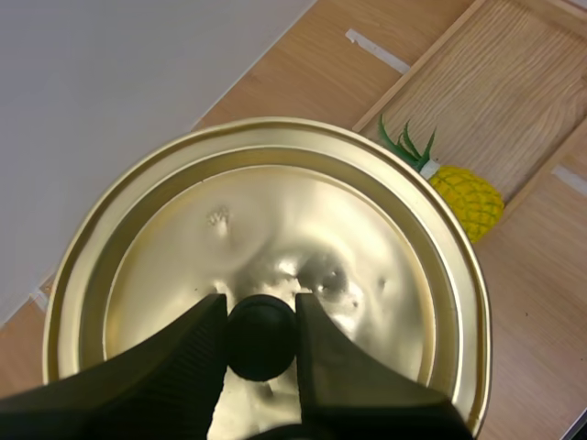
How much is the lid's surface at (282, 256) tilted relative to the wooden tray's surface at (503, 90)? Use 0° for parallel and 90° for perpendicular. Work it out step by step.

Normal (right, down, forward): x=-0.06, y=-0.10, z=-0.99
Other normal: x=-0.18, y=-0.21, z=-0.96
Result: 10 deg.

